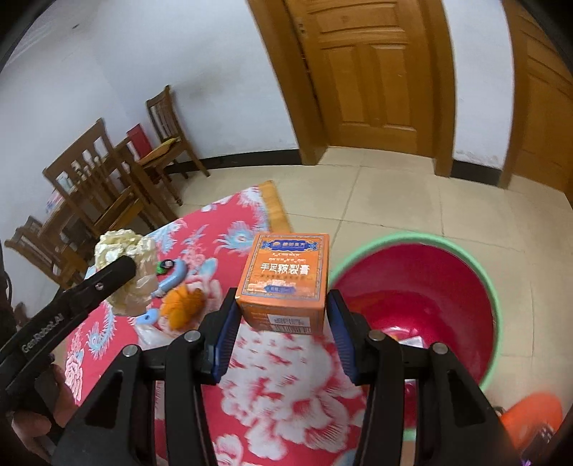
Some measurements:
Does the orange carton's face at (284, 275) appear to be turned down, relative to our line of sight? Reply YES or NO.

NO

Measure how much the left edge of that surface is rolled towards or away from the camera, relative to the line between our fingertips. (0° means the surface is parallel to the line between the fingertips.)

Away by 9 degrees.

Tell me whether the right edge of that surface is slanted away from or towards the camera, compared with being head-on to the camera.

Towards.

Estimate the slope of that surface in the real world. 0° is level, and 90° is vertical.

9 degrees.

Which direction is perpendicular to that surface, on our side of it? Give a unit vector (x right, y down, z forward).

[-0.14, -0.64, -0.75]

